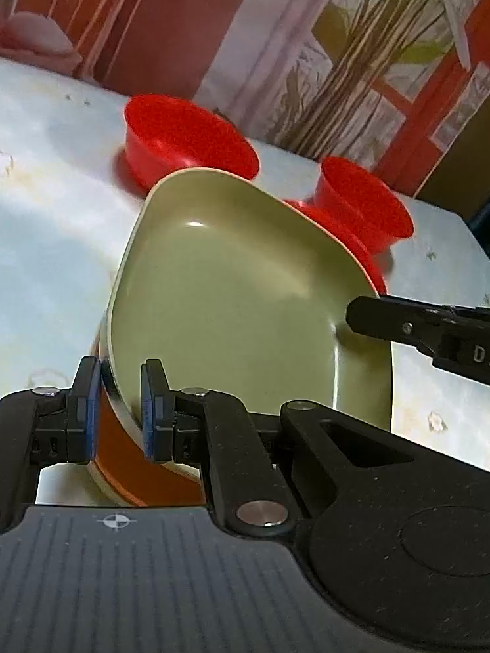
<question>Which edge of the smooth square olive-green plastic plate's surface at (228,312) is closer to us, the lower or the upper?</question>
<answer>the lower edge</answer>
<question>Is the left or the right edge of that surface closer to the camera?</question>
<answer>the left edge</answer>
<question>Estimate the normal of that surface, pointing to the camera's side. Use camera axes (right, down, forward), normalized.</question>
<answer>[0.62, -0.39, -0.68]</answer>
